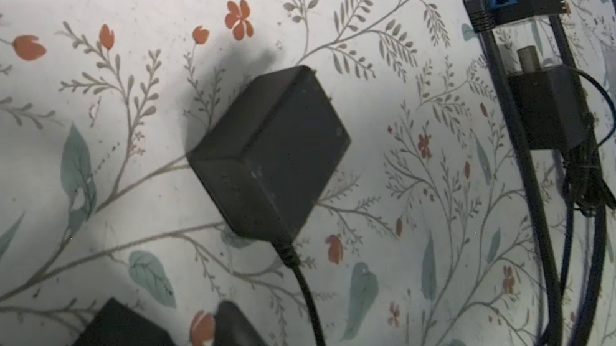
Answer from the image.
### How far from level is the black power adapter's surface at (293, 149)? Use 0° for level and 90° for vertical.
2 degrees.

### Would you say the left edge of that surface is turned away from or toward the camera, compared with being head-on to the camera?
Toward the camera.

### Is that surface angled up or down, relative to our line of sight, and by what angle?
Up by 4 degrees.

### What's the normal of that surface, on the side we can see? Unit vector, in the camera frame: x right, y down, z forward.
(0.82, -0.01, -0.57)

